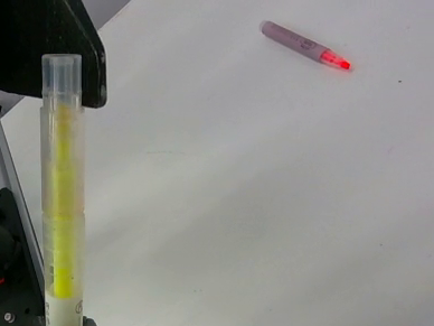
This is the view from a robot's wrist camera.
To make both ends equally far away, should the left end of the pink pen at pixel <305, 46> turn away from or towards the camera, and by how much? Turn it towards the camera by 41°.
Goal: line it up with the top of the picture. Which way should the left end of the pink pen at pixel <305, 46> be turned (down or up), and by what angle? Turn it down by 26°.
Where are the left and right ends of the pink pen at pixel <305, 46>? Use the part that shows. <261, 25> and <351, 69>
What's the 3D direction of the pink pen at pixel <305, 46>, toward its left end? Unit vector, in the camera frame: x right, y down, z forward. x=-0.56, y=-0.52, z=0.65
